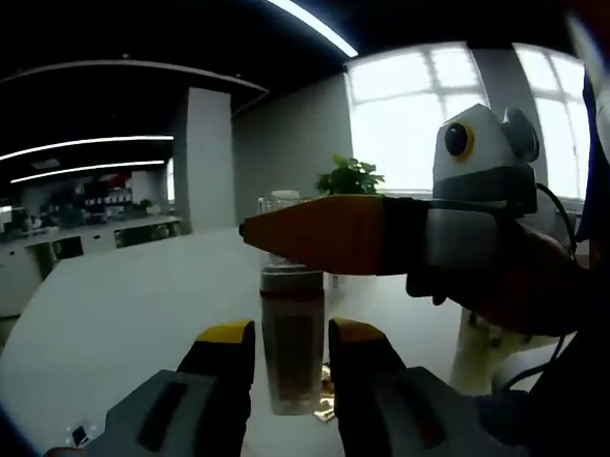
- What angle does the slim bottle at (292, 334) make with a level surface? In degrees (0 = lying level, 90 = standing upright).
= 86°.
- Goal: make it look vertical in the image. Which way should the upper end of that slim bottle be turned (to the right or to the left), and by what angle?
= Turn it 4° right.
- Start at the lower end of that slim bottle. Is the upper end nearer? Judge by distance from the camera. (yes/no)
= Yes.
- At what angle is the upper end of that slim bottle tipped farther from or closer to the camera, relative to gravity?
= 4° farther.
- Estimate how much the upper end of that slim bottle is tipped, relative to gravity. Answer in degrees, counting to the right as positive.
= 0
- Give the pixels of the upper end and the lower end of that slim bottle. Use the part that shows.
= (286, 251) and (298, 414)
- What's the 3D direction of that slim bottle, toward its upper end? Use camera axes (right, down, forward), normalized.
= x=-0.06, y=-0.99, z=-0.10
